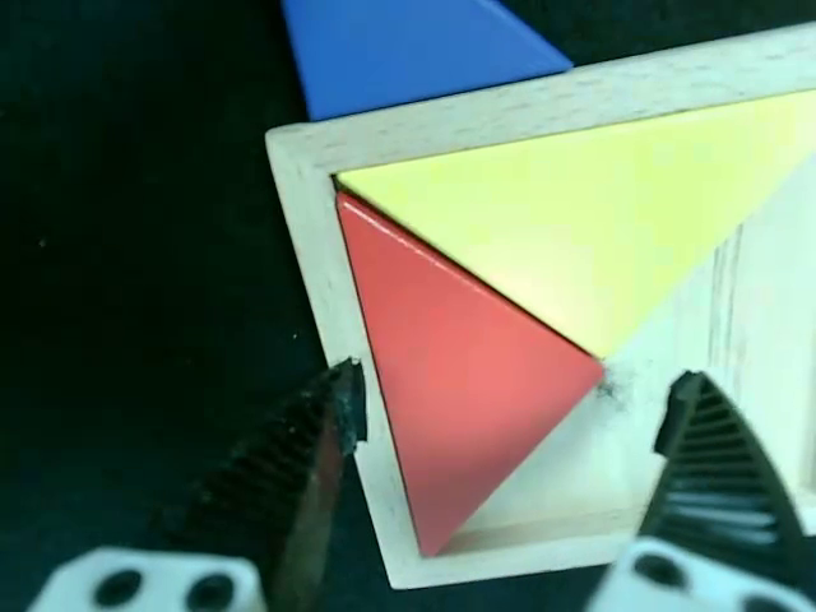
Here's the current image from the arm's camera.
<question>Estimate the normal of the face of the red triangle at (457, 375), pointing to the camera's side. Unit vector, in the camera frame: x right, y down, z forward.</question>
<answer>(0.05, 0.42, -0.90)</answer>
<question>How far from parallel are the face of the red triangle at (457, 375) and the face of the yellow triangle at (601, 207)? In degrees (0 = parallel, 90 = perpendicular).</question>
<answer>2 degrees.</answer>
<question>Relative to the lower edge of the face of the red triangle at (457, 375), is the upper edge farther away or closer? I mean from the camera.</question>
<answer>Closer.</answer>
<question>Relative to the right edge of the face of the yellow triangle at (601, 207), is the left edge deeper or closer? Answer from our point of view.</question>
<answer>Closer.</answer>
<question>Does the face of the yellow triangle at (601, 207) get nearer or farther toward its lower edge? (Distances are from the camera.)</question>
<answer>Farther.</answer>
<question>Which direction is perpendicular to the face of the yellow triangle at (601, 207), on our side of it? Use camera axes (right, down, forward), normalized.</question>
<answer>(0.08, 0.40, -0.91)</answer>
